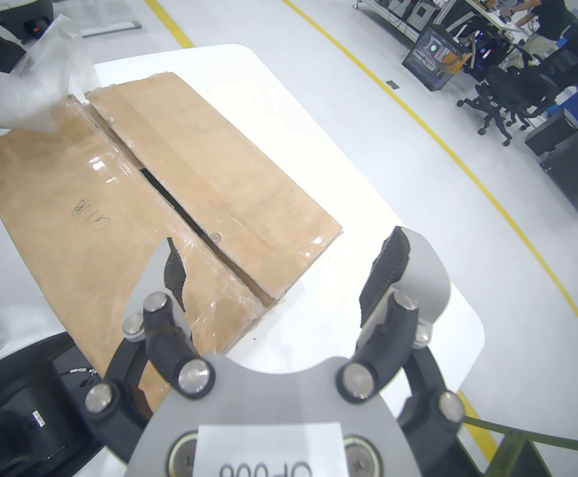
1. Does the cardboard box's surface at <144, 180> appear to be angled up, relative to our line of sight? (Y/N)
Y
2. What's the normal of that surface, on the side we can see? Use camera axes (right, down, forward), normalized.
[0.26, -0.40, -0.88]
